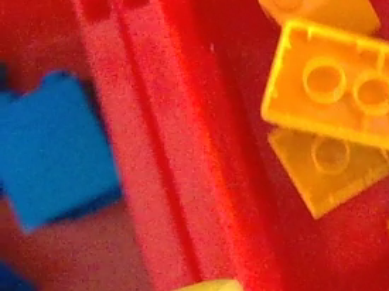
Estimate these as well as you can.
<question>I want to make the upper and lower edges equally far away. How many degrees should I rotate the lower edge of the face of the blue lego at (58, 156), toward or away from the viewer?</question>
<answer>turn it away from the viewer by 4 degrees</answer>
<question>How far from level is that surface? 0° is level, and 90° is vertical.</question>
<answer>0 degrees</answer>
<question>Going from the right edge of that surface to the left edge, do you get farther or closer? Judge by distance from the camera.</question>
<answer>farther</answer>
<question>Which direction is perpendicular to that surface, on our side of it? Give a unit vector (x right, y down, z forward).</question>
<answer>x=-0.27, y=-0.08, z=-0.96</answer>
